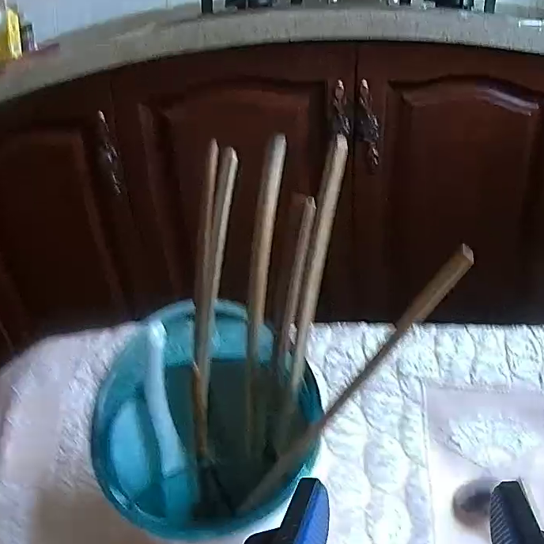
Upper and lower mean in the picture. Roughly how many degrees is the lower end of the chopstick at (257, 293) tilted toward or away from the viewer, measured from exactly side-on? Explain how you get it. Ends: lower (248, 454); upper (278, 133)
Axis, upper to lower (right, down, forward): (-0.09, 0.99, 0.14)
Result: 12° away
